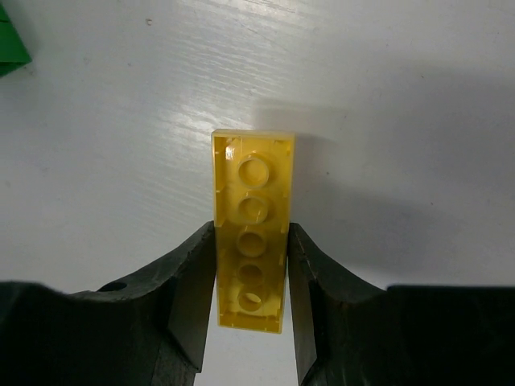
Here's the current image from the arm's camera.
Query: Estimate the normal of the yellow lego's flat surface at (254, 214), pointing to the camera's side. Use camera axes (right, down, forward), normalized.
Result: x=-0.18, y=0.31, z=-0.93
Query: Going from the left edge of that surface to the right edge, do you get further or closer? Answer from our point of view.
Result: closer
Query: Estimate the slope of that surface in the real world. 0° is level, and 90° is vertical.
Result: 4°
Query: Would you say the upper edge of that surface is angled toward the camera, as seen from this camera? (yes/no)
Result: yes
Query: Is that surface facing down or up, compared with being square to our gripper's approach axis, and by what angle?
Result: 32° up
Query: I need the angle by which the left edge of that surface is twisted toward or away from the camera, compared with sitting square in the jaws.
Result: 8° away from the camera
